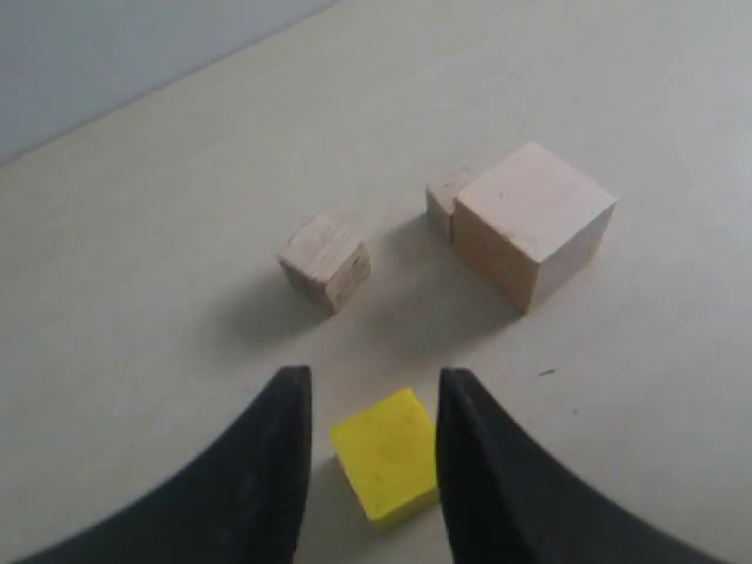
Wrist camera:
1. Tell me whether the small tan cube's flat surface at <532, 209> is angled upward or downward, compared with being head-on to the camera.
Upward.
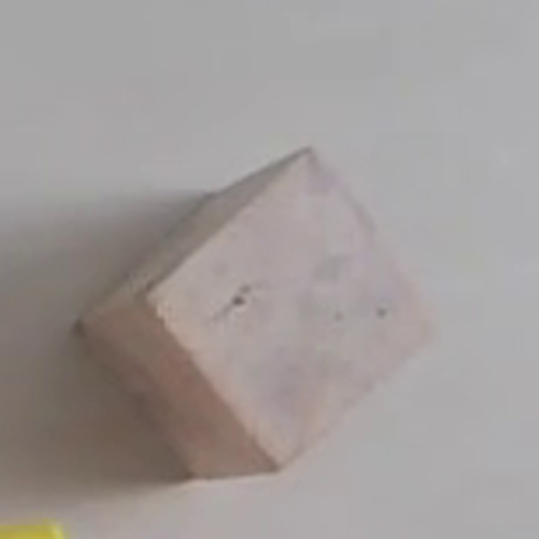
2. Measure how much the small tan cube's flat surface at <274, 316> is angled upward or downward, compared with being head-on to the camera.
9 degrees upward.
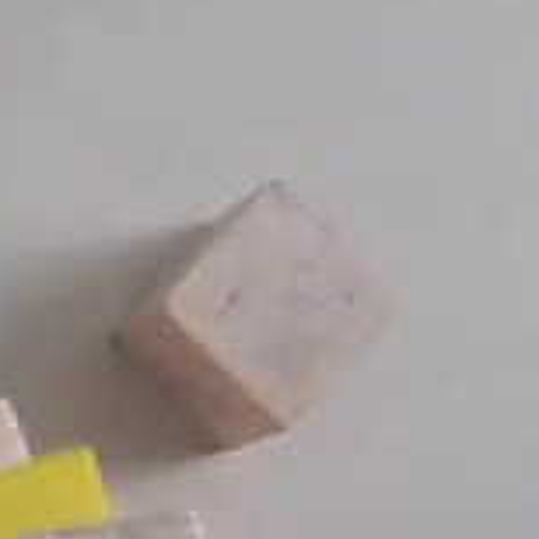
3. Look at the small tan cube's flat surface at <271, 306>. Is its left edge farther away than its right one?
No.
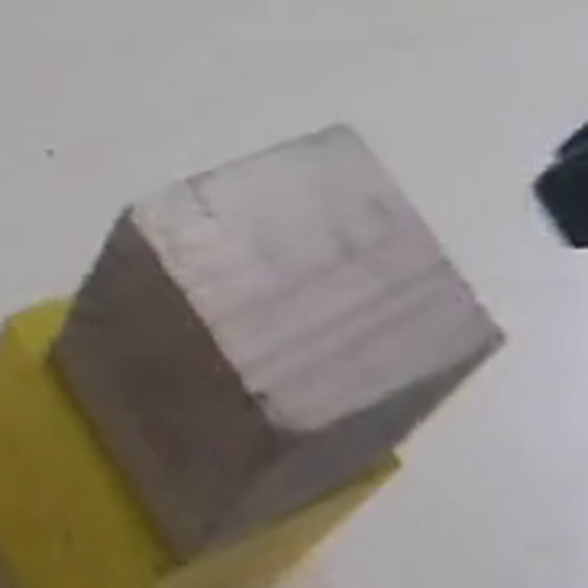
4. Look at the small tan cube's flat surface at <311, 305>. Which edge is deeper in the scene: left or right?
The right edge.
